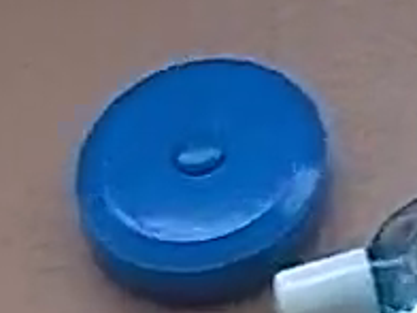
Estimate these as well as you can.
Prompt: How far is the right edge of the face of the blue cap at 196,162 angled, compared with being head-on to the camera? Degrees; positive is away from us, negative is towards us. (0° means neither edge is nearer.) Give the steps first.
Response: Normal (right, down, forward): (-0.14, -0.61, -0.78)
Result: -11

